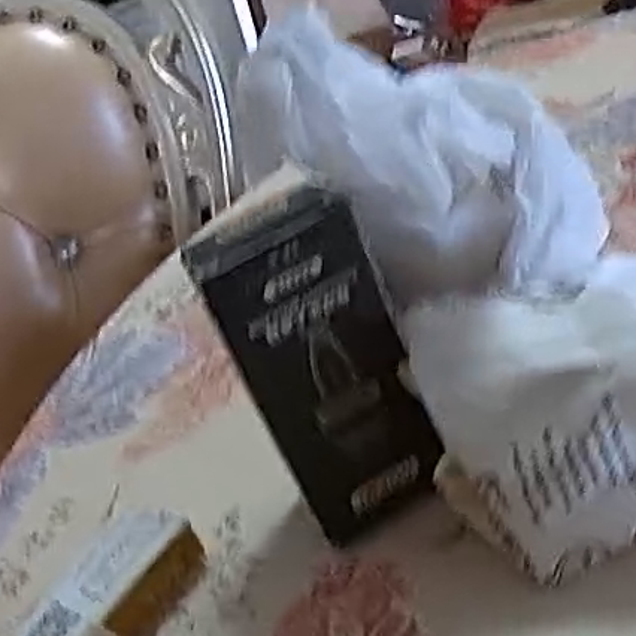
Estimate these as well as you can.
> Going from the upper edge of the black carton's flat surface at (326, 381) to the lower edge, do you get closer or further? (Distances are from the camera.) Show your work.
Normal (right, down, forward): [0.21, 0.27, -0.94]
Result: Further
